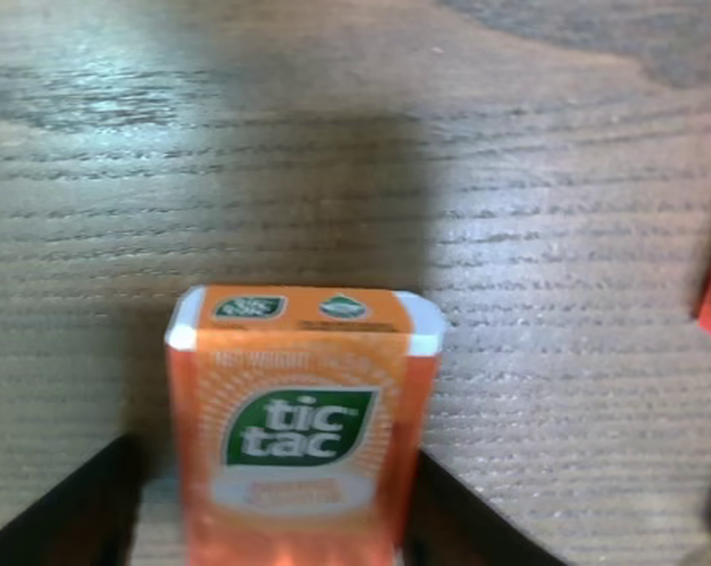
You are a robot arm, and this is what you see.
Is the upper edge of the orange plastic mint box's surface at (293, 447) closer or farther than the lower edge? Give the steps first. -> Normal (right, down, forward): (0.16, 0.38, -0.91)
Result: Closer.
